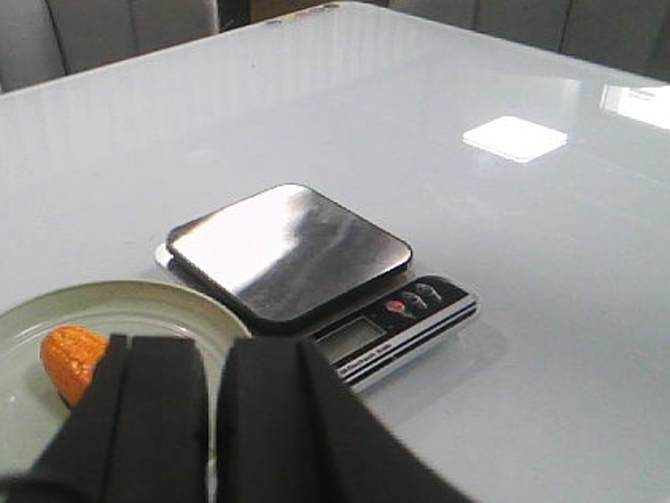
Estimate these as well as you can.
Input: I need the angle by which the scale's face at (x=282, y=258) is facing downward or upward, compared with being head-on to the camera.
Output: 55° upward
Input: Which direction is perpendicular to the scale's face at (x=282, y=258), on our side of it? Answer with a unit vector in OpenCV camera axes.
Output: x=0.05, y=-0.83, z=-0.56
